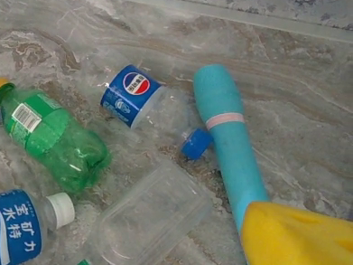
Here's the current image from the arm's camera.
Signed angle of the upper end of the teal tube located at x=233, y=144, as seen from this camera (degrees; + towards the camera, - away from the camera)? -17
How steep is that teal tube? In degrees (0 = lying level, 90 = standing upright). 5°.
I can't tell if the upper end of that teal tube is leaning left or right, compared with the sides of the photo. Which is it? Left.
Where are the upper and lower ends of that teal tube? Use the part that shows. x=209, y=65 and x=259, y=232
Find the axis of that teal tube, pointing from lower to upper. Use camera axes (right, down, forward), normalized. [-0.18, -0.92, 0.34]
